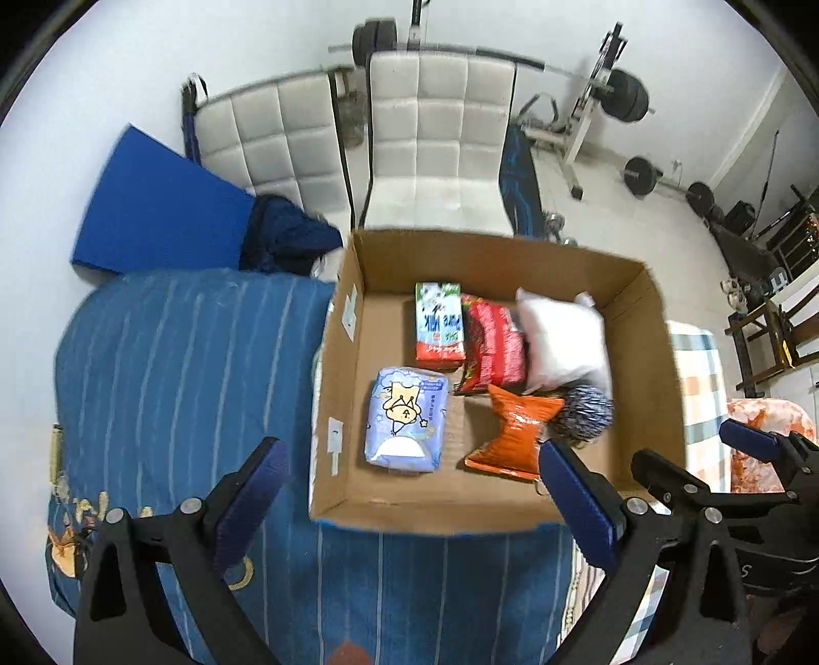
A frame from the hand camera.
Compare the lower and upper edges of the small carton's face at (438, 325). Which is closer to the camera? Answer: lower
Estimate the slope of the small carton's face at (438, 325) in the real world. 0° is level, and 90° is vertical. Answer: 2 degrees
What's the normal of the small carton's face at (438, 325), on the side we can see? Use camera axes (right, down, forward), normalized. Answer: x=0.02, y=-0.35, z=-0.94
